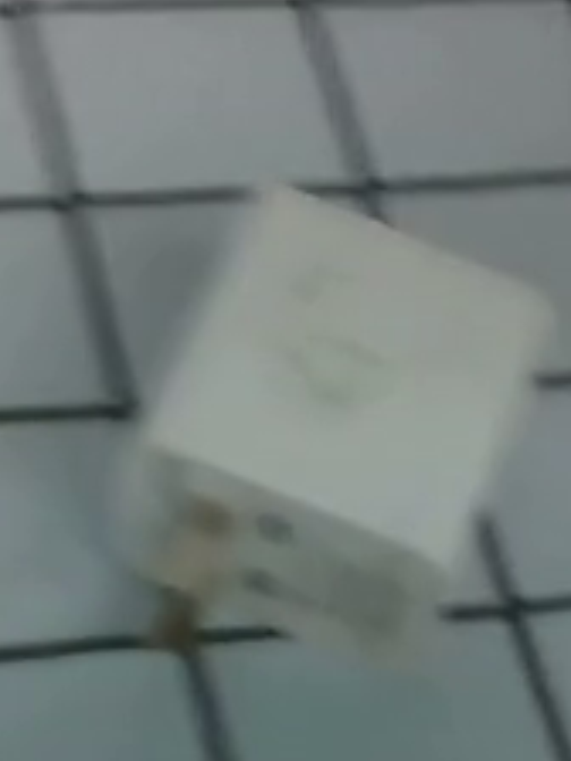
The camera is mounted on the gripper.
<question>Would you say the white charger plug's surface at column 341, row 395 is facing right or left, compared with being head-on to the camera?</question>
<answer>right</answer>
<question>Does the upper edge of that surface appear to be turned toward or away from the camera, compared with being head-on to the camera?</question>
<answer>away from the camera</answer>
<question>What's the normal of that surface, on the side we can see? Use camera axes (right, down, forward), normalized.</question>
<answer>x=0.18, y=-0.67, z=-0.72</answer>
